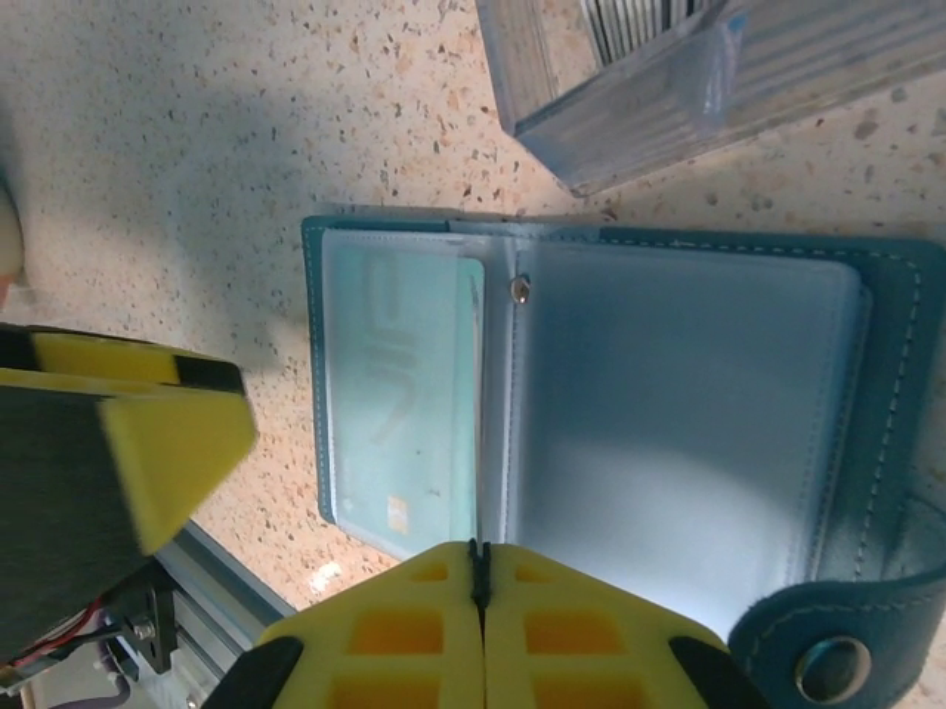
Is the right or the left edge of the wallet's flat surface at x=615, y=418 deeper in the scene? The left edge
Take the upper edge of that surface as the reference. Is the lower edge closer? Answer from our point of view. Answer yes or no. No
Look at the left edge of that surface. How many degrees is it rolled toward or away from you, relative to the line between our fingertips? 38° away from me
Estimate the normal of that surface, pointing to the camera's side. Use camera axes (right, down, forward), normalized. x=-0.62, y=0.16, z=-0.77
